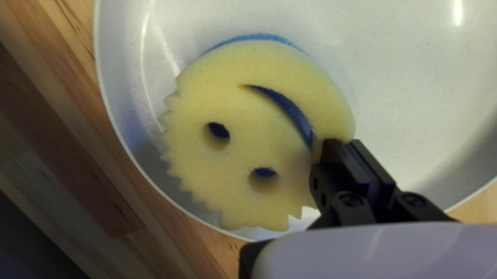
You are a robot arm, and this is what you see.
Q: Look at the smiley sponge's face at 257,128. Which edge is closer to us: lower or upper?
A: the upper edge
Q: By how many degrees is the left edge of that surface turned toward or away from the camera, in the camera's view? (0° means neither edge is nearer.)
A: away from the camera by 4 degrees
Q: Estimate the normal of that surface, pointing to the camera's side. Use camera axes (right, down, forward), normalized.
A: [-0.08, 0.46, -0.89]
